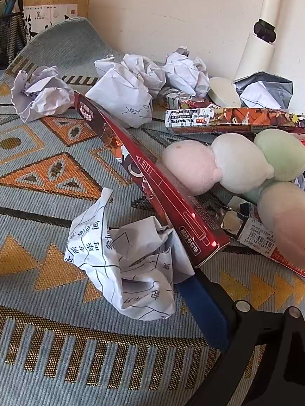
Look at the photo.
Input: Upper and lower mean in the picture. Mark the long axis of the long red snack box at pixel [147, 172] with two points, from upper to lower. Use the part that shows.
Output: [73, 95] and [212, 256]
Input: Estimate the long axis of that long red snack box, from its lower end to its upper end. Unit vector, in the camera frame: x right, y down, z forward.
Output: x=-0.55, y=-0.71, z=0.44
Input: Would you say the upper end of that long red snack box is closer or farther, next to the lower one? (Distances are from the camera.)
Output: farther
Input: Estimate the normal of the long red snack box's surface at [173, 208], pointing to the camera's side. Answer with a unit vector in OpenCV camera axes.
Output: x=-0.71, y=0.07, z=-0.71
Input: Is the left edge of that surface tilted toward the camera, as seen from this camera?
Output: no
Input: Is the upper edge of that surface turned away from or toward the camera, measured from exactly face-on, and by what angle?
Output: 6 deg toward
